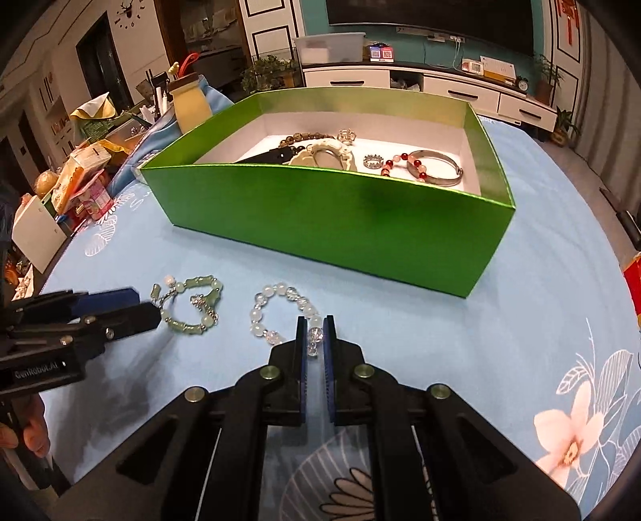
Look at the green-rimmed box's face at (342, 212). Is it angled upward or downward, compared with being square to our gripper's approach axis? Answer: downward
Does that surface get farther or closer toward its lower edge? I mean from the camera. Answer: farther
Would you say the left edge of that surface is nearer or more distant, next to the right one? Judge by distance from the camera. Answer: more distant
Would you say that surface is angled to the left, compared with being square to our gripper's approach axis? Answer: yes
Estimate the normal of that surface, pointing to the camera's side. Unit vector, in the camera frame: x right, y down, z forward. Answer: [-0.37, 0.76, -0.54]
